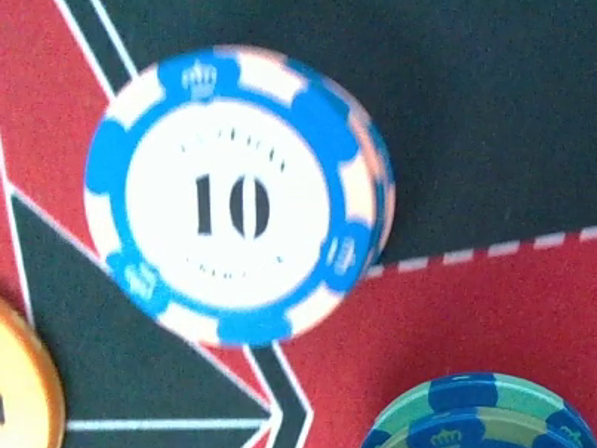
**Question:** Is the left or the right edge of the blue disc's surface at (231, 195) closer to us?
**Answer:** Right.

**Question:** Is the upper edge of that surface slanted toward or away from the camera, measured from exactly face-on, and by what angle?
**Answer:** 6° toward.

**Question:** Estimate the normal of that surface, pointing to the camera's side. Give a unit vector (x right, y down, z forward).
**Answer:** (-0.30, 0.13, -0.95)

